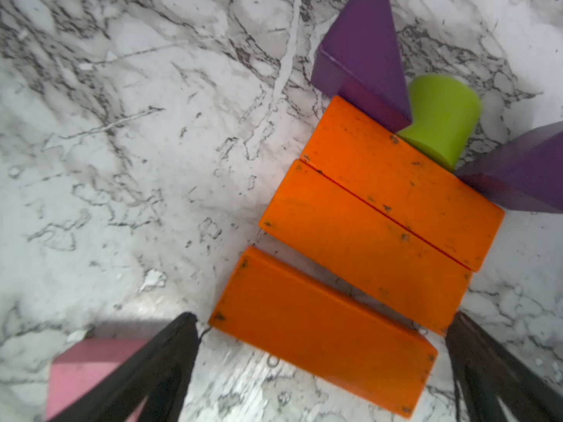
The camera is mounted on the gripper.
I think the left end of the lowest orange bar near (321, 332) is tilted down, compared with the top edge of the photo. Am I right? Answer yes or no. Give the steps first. Ends: left (227, 281); right (430, 391)
Result: No.
